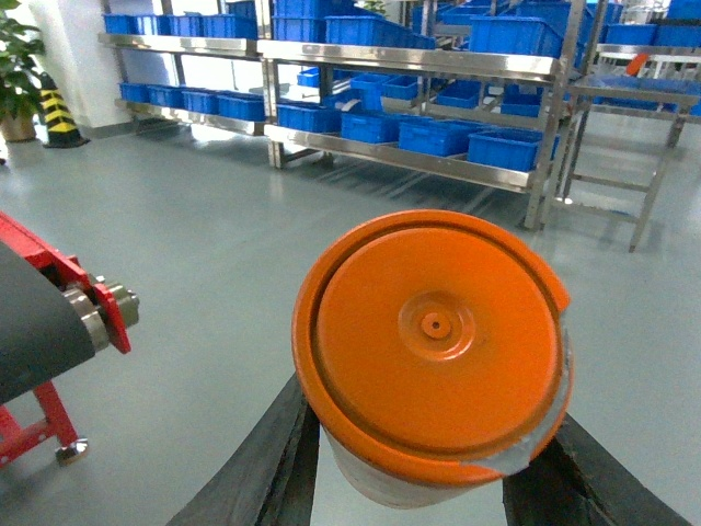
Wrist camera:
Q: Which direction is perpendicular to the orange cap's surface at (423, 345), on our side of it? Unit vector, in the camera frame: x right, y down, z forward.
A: (-0.04, -0.25, -0.97)
